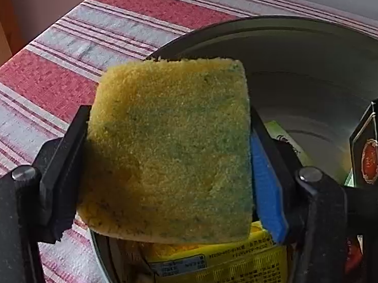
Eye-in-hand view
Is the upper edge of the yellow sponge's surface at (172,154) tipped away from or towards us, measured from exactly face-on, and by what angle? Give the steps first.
Normal (right, down, forward): x=0.05, y=-0.31, z=-0.95
Result: away from us by 15°
